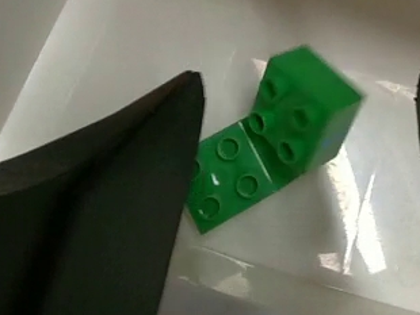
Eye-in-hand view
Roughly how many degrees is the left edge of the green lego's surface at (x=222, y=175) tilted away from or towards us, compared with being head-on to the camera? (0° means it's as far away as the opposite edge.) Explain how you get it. Normal (right, down, forward): x=0.07, y=-0.11, z=-0.99
Result: 5° towards us
